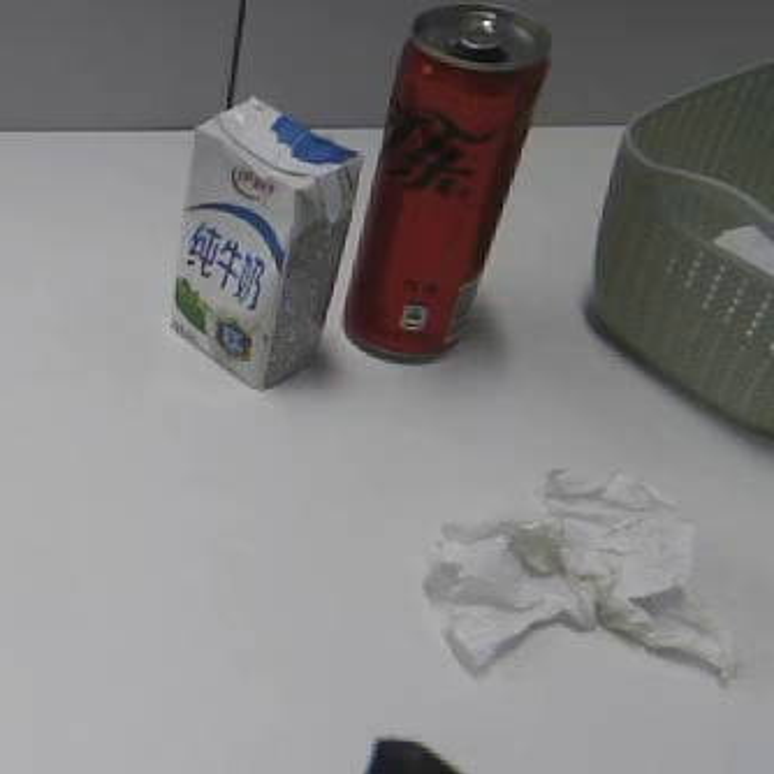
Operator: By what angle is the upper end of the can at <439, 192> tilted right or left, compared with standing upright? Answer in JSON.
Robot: {"direction": "none", "degrees": 0}
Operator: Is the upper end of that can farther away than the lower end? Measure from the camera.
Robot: Nope
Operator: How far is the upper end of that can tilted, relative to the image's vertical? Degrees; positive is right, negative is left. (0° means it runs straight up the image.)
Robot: 17
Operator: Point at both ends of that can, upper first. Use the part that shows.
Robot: <495, 7> and <389, 359>
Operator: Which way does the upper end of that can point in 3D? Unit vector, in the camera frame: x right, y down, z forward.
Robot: [0.21, -0.76, -0.61]
